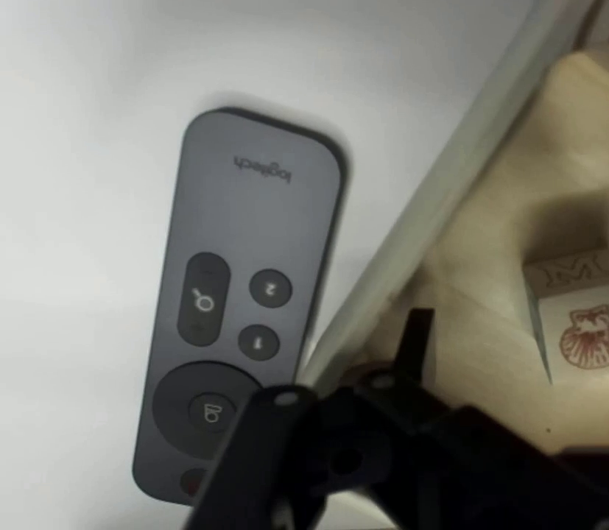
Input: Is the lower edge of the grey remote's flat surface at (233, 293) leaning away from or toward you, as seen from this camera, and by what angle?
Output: away from me by 22°
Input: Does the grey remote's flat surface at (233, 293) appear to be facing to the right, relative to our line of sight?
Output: no
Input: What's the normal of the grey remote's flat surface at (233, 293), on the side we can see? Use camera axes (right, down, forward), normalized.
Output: x=-0.22, y=0.31, z=-0.93
